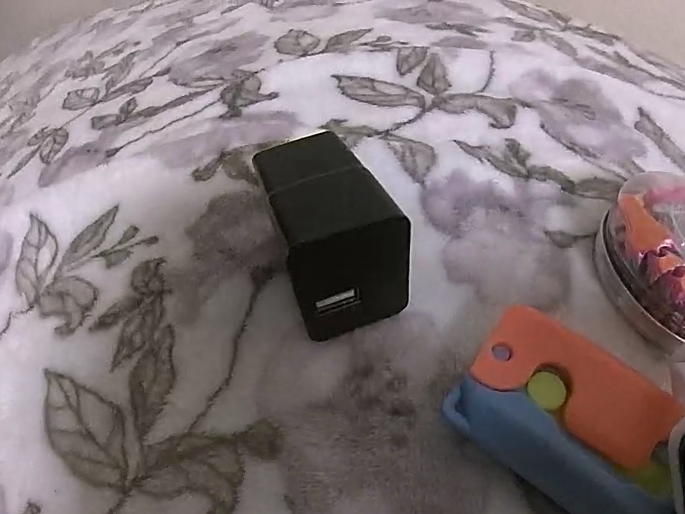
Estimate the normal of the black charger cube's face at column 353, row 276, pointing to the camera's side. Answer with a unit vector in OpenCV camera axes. [0.31, 0.67, -0.67]
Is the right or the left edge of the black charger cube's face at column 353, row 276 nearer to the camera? left
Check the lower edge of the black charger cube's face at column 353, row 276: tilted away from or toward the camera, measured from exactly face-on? away
